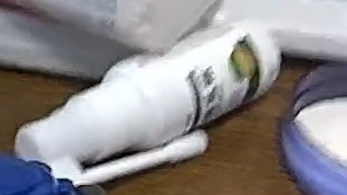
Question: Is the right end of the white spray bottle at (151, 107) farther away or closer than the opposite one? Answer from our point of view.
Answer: farther away

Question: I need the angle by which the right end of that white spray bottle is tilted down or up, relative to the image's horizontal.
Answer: up by 28°

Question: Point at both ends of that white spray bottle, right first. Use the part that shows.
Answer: (277, 40) and (24, 172)

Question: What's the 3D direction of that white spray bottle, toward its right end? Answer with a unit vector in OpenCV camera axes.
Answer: (0.76, -0.39, 0.52)

